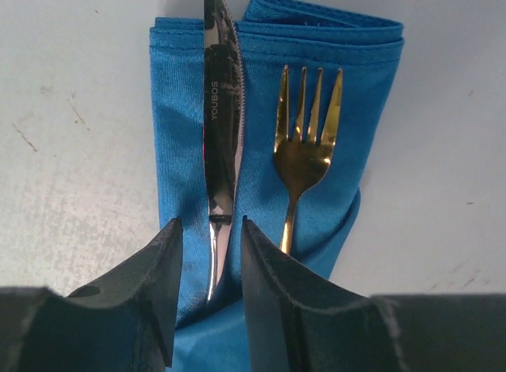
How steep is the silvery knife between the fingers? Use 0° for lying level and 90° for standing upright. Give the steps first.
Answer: Ends: lower (218, 302); upper (224, 0)
Axis, upper to lower (right, down, forward): [-0.07, 0.85, 0.52]
Up: [0.08, 0.47, -0.88]
Result: 4 deg.
